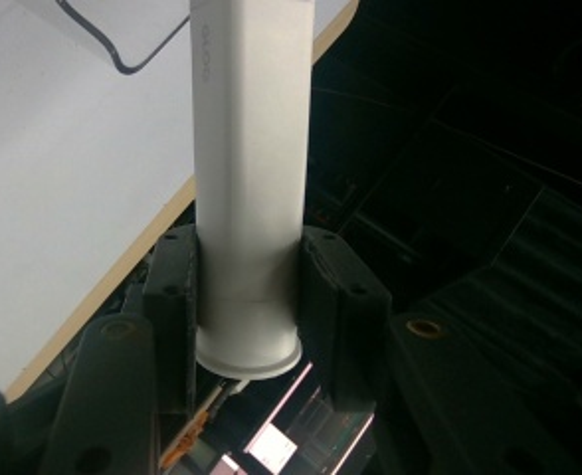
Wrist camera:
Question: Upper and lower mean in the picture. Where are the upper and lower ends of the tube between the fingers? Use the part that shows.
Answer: [256, 0] and [244, 381]

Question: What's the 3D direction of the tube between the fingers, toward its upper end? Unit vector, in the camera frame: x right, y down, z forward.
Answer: x=0.05, y=-0.97, z=-0.24

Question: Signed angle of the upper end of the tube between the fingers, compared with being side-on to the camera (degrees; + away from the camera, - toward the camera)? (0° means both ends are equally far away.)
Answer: -11

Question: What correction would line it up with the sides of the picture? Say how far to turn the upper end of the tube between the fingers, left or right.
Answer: Turn it 2 degrees left

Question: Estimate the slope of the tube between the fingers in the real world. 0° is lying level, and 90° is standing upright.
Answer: 29 degrees

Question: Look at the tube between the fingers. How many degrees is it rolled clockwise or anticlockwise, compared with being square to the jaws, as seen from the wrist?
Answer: 0 degrees

